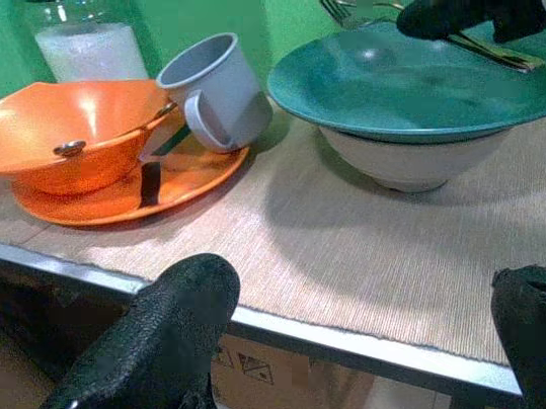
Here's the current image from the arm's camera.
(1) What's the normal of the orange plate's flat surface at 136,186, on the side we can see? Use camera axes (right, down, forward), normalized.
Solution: x=-0.15, y=-0.82, z=-0.56
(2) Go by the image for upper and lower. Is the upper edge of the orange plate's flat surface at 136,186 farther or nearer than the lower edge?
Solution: farther
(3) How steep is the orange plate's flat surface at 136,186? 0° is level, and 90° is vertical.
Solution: 1 degree
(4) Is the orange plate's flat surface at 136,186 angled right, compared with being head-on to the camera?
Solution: no
